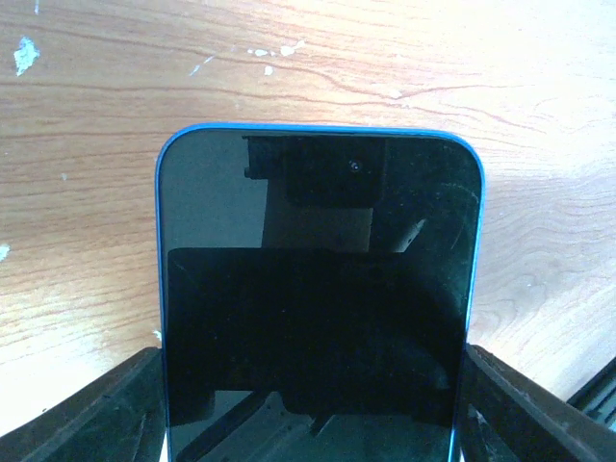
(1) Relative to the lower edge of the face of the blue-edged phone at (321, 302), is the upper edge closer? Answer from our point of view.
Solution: Yes
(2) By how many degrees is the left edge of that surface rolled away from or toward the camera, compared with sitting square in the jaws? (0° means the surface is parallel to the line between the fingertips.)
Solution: 3° toward the camera
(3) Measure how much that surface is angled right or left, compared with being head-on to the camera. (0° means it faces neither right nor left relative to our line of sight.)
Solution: 5° right
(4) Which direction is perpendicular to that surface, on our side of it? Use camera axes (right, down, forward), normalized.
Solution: x=0.05, y=0.13, z=-0.99
